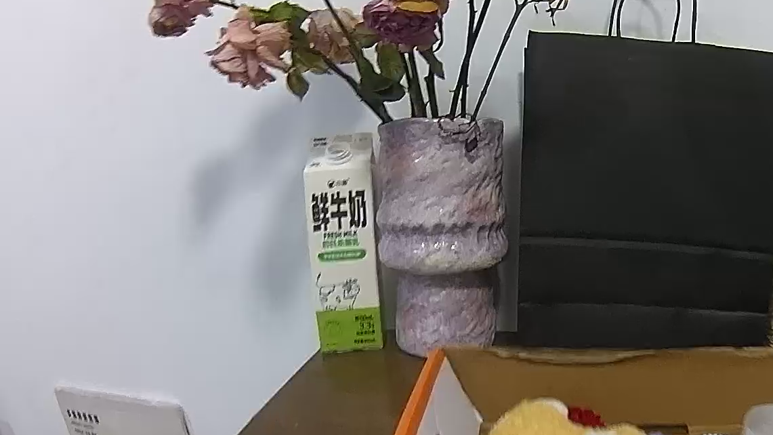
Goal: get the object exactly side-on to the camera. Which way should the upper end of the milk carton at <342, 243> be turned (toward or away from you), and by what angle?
Turn it 9 deg away from me.
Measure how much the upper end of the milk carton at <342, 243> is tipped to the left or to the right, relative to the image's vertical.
4 deg left.
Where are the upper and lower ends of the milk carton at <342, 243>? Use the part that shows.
<338, 135> and <353, 351>
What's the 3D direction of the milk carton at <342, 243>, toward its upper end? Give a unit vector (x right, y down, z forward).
(-0.06, -0.99, -0.10)
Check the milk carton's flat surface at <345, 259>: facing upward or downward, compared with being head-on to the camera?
Down.
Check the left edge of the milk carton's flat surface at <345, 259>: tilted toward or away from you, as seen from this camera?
Away.
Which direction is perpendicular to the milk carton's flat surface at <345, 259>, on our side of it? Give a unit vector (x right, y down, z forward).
(-0.07, 0.11, -0.99)
